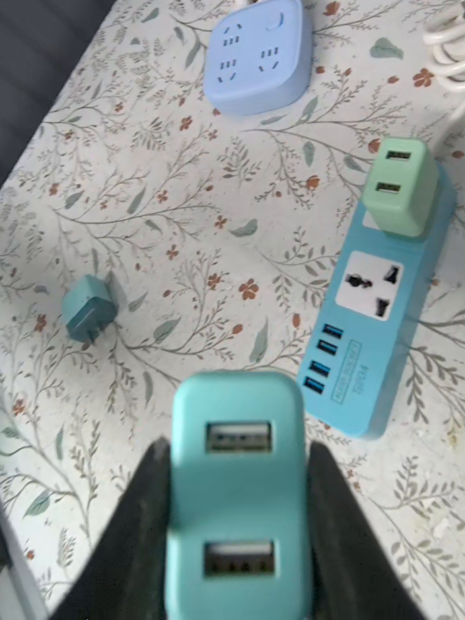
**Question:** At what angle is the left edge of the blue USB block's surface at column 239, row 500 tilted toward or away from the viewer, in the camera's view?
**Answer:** Away by 1 degree.

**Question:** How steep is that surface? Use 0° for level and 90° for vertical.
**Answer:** 32 degrees.

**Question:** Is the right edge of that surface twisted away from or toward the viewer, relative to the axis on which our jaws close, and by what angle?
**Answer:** Toward by 2 degrees.

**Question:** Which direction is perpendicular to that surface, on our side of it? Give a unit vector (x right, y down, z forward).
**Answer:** [-0.04, -0.14, -0.99]

